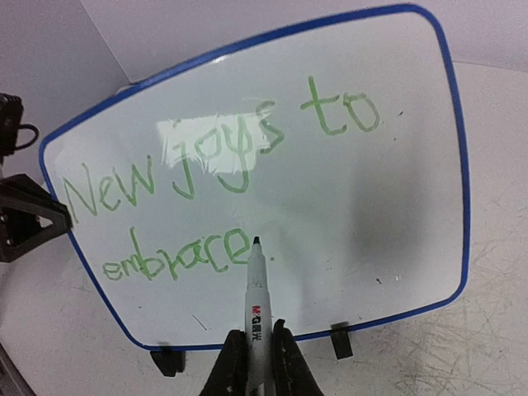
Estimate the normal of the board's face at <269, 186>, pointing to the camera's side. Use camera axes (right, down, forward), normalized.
(-0.09, 0.30, -0.95)
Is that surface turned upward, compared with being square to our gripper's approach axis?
yes
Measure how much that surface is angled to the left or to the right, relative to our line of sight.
4 degrees left
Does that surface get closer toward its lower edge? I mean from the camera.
no
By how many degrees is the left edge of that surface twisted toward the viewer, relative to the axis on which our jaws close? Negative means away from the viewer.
-7
